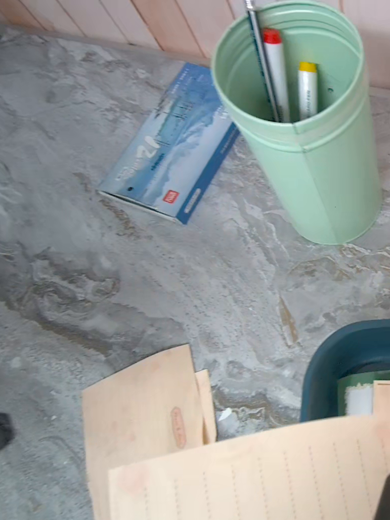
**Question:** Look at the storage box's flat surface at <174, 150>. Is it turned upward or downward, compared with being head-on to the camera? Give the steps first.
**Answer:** Normal (right, down, forward): (-0.51, -0.41, -0.76)
Result: up

